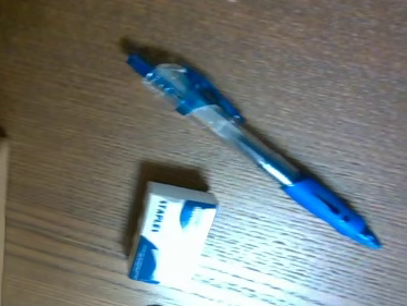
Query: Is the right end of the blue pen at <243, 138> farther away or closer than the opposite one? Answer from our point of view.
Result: Farther away
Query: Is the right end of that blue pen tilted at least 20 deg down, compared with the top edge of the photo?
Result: Yes
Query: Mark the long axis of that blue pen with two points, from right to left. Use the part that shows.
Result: <377, 249> and <134, 49>
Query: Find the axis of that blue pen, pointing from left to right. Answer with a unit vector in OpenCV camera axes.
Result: x=0.71, y=0.61, z=0.36
